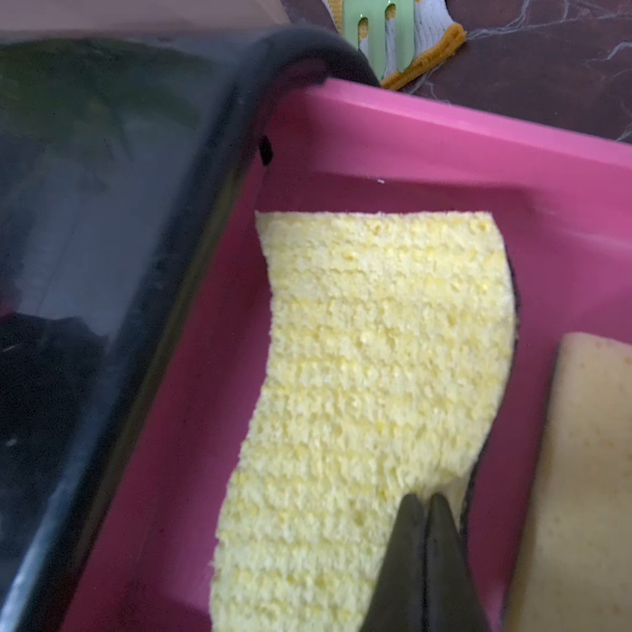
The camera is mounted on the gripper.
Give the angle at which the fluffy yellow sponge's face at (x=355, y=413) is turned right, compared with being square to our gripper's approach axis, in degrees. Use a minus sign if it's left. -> -11
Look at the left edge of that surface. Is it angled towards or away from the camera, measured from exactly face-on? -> Away from the camera
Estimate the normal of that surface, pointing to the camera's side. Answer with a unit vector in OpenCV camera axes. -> [-0.40, -0.18, -0.90]
